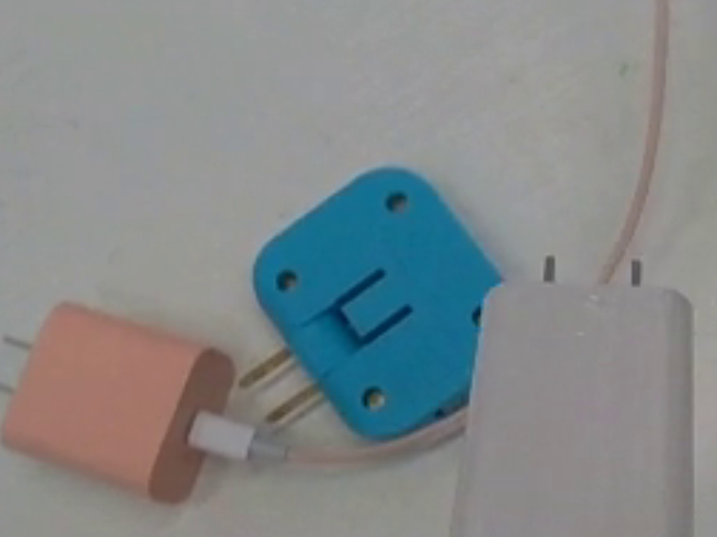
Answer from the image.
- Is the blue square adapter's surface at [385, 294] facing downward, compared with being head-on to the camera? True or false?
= False
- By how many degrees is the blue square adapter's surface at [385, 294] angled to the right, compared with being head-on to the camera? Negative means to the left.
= -14
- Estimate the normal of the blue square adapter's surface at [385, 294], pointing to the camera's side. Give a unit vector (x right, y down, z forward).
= (-0.26, -0.27, -0.93)
